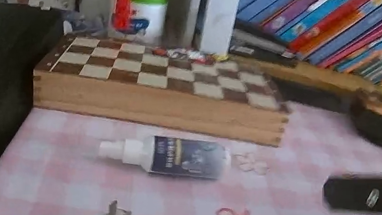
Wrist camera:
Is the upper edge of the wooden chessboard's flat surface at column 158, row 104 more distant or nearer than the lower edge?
nearer
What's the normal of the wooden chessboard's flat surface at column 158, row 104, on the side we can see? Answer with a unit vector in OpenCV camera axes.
x=0.06, y=0.35, z=-0.93
